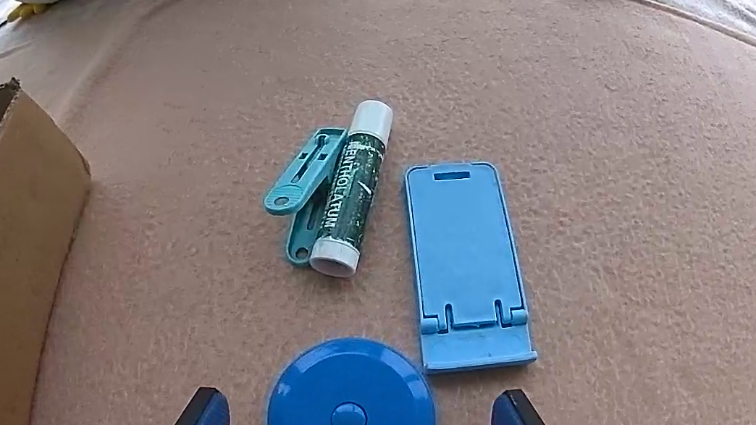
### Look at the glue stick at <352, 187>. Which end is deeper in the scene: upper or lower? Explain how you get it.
Ends: lower <330, 275>; upper <375, 100>
Axis, upper to lower (right, down, forward): [-0.19, 0.85, -0.49]
Result: Upper.

